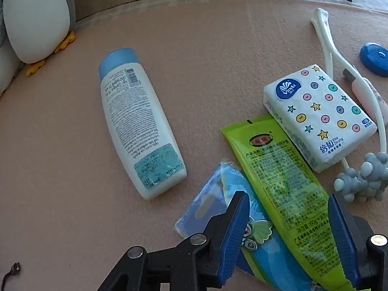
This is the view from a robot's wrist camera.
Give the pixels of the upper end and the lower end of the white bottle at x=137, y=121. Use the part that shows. x=115, y=50 and x=168, y=190
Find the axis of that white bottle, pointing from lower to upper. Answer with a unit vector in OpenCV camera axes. [-0.47, -0.79, 0.39]
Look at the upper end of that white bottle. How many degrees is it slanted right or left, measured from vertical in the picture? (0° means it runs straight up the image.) Left by 20 deg
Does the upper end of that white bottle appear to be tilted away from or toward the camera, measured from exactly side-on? Away from the camera
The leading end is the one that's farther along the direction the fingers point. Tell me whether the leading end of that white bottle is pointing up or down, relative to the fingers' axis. Up
